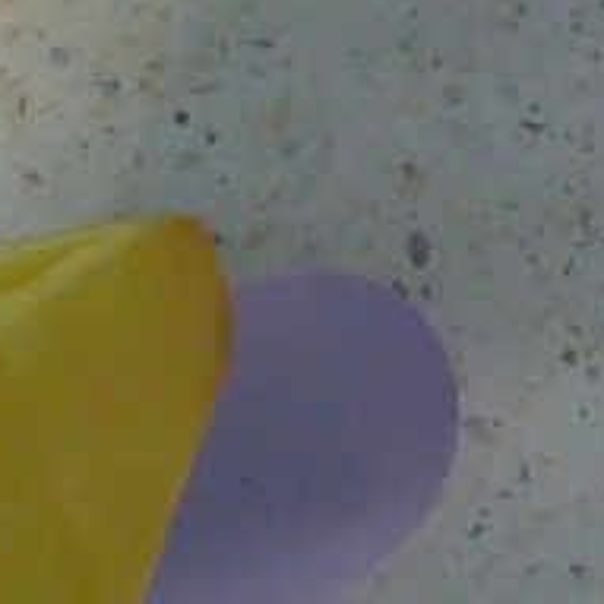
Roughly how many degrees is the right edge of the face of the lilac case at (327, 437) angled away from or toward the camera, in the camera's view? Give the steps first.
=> Normal (right, down, forward): [0.05, -0.10, -0.99]
Result: 4 degrees away.
